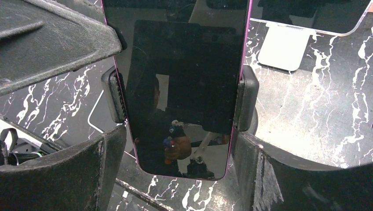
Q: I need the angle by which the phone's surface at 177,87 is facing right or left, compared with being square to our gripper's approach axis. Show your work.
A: Normal (right, down, forward): [-0.12, 0.52, -0.85]
Fingers: [-0.01, -0.76, 0.65]
Result: 8 degrees left.
